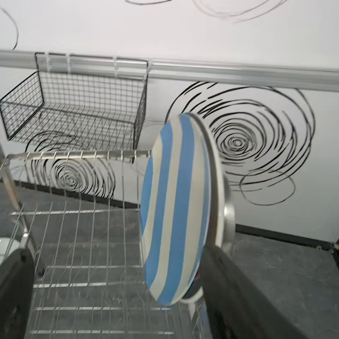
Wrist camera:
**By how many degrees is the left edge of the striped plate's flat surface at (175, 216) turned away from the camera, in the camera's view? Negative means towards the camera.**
64

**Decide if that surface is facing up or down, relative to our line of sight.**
up

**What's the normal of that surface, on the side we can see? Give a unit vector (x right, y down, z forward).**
x=-0.90, y=-0.16, z=-0.40

